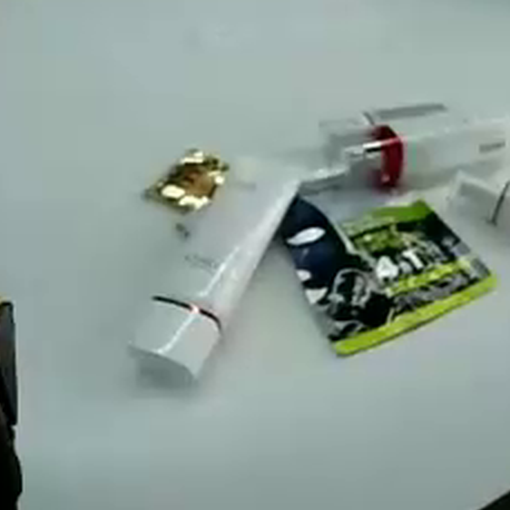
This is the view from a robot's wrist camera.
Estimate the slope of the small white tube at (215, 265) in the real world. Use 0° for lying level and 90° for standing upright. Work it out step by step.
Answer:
Ends: lower (157, 374); upper (273, 155)
Axis, upper to lower (right, down, forward): x=-0.32, y=0.70, z=-0.64
Up: x=-0.03, y=-0.67, z=-0.74
Result: 1°
